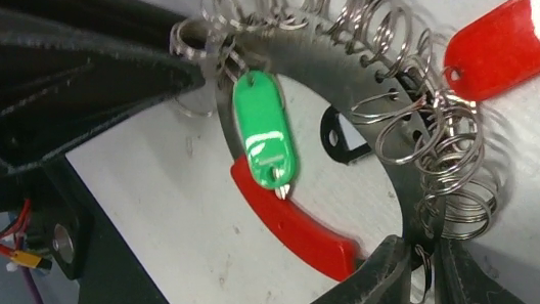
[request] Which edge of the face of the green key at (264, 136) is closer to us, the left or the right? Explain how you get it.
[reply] Normal (right, down, forward): x=-0.57, y=0.10, z=-0.82
Result: right
